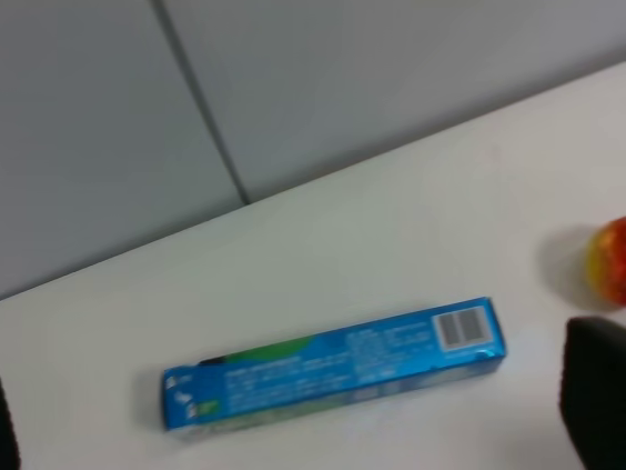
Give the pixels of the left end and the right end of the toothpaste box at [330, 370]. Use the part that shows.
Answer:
[161, 413] and [501, 329]
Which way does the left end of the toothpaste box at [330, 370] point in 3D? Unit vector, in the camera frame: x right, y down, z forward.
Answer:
(-0.97, 0.25, -0.01)
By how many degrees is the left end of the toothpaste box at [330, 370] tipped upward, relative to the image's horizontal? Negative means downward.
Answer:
-14
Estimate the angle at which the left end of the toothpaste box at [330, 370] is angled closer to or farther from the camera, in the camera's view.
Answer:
1 degree farther
